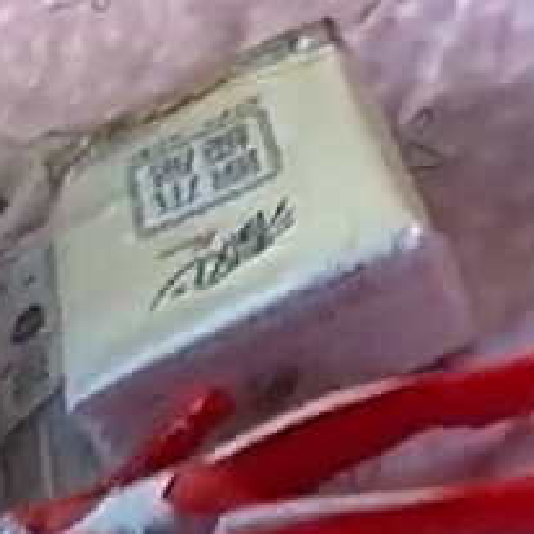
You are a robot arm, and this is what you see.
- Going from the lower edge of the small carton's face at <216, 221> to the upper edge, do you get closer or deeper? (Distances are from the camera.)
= deeper
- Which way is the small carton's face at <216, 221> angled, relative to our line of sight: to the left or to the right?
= left
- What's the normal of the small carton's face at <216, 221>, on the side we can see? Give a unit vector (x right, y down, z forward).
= x=-0.42, y=-0.72, z=-0.55
